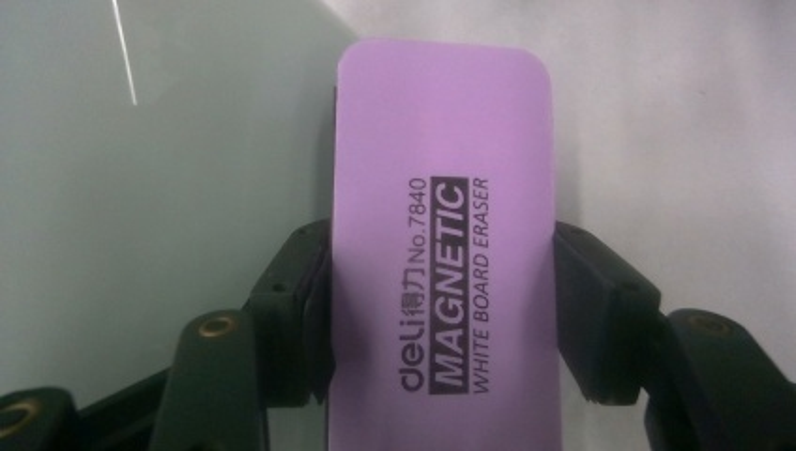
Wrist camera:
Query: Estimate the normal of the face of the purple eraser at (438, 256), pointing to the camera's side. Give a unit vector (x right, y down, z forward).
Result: (0.09, -0.15, -0.98)
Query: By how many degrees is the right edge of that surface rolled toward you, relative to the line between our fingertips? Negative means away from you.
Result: -5
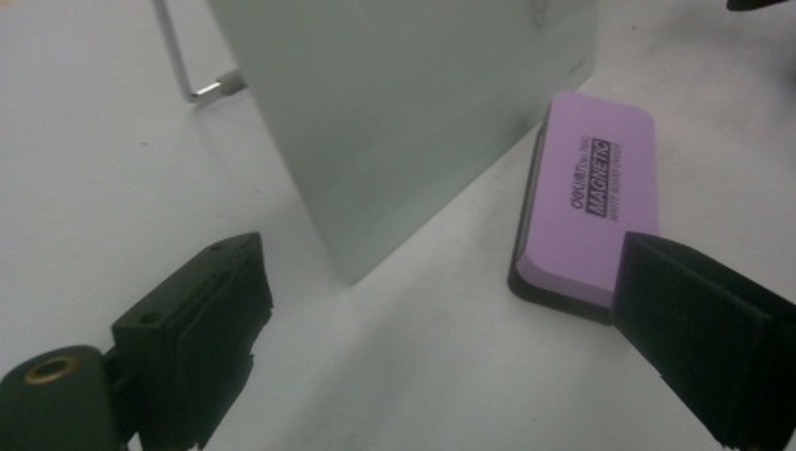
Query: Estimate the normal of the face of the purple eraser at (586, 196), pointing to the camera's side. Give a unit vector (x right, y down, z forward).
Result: (0.04, -0.56, -0.83)
